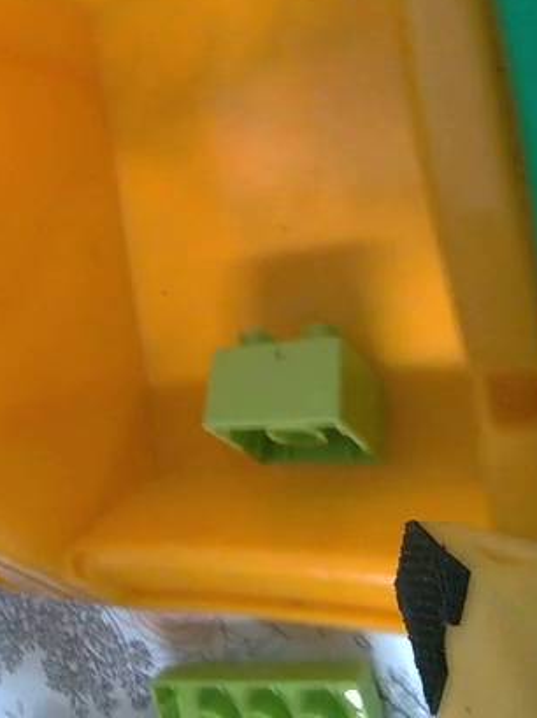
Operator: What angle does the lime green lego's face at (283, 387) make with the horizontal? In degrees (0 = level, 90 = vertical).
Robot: 27°
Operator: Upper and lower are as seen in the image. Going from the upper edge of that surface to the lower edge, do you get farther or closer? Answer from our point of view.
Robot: closer
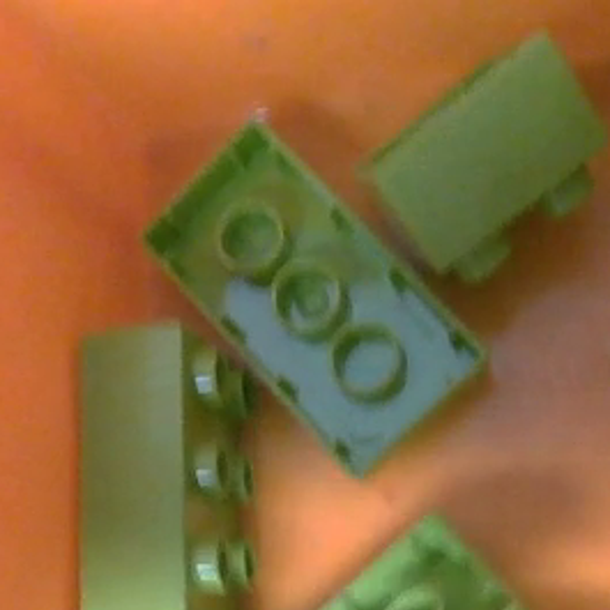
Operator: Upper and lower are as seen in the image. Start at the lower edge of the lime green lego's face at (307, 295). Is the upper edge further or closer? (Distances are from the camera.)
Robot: further
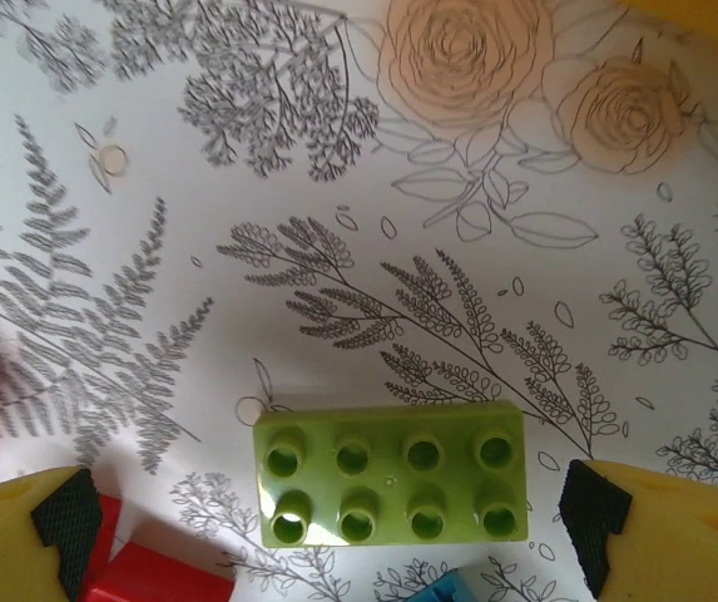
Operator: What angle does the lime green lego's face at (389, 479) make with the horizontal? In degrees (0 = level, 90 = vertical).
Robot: 1°
